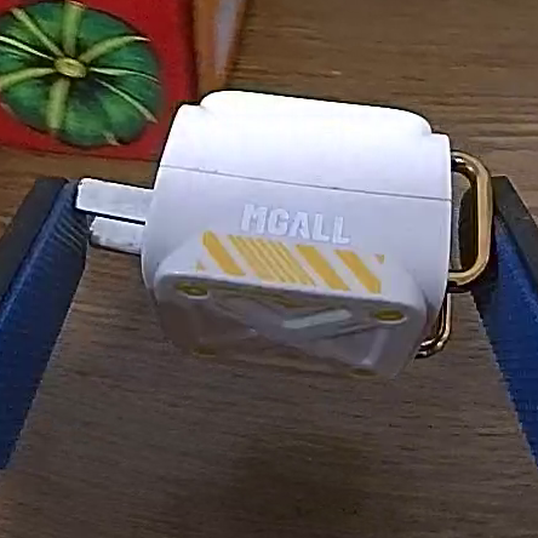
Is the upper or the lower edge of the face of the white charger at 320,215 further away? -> Upper
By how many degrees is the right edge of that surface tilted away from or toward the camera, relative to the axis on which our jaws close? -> 0°
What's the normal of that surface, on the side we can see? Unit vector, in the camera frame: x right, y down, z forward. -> (-0.01, -0.35, -0.94)
